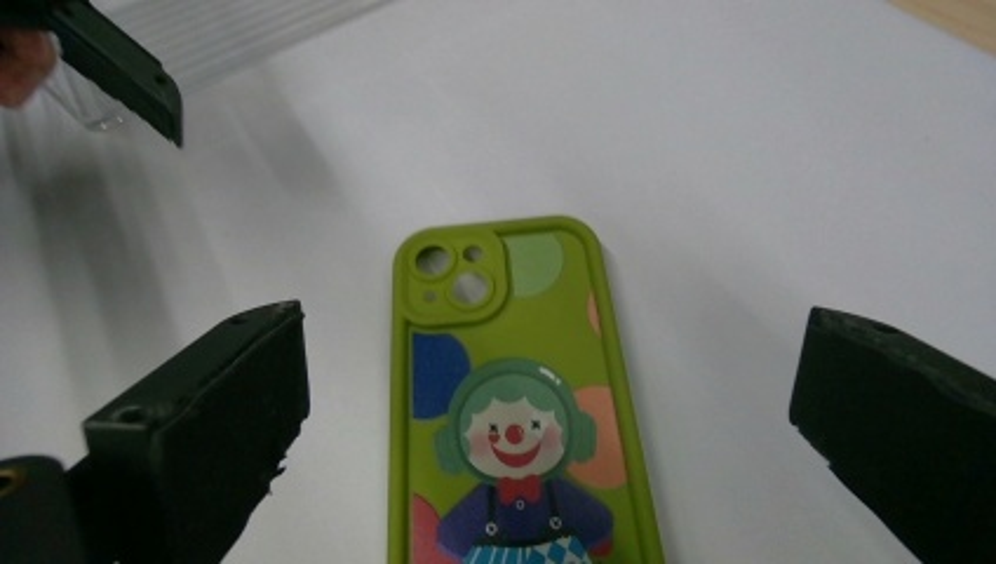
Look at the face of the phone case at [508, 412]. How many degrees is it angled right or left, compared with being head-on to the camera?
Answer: left by 4°
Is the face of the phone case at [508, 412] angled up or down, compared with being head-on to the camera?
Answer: up
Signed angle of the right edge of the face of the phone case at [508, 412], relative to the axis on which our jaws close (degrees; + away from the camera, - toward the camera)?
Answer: -5
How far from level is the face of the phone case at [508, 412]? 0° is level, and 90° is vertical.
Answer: 0°
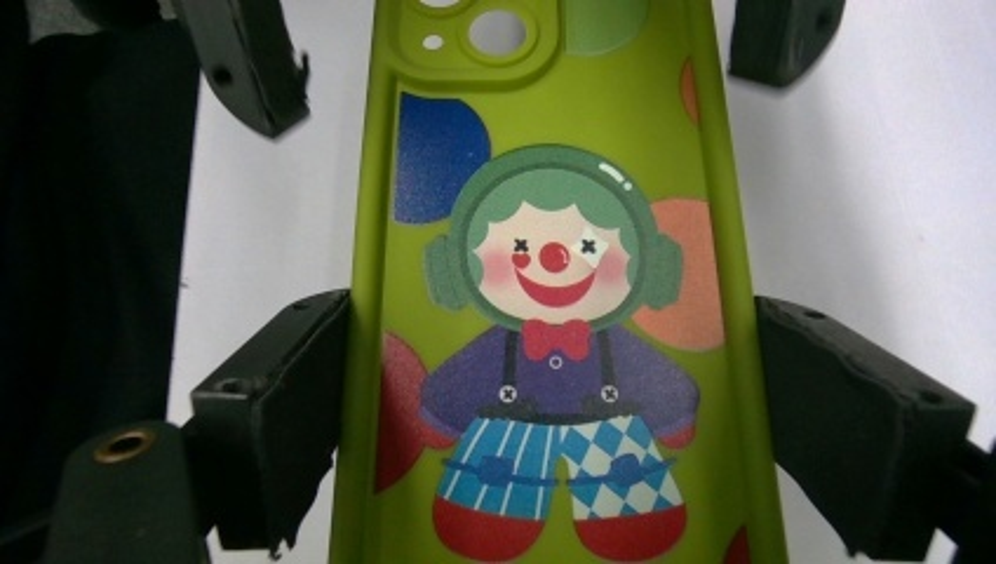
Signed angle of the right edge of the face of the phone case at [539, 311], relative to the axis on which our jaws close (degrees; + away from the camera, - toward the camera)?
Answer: -1
